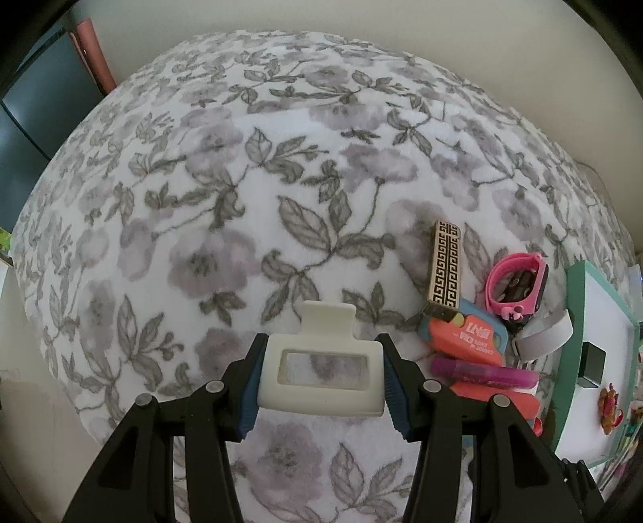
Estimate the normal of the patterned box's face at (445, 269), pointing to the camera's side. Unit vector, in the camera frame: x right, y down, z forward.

(0.02, -0.65, -0.76)

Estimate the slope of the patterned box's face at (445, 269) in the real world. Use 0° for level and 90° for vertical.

21 degrees

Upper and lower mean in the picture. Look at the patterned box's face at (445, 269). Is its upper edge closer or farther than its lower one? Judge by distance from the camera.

Farther

